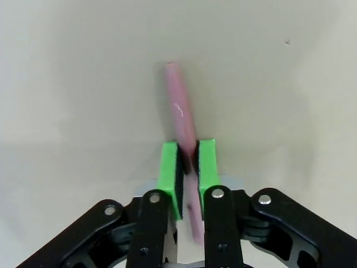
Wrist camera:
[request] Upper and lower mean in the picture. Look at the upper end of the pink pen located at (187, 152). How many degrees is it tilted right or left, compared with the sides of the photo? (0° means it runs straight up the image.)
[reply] Left by 8°.
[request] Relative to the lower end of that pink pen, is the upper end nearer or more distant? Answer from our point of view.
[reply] Nearer.
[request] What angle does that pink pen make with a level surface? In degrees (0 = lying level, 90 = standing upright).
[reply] 2°.
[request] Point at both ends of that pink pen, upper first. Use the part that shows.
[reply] (175, 62) and (199, 243)
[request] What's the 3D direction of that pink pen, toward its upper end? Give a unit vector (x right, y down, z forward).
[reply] x=-0.12, y=-0.84, z=-0.54
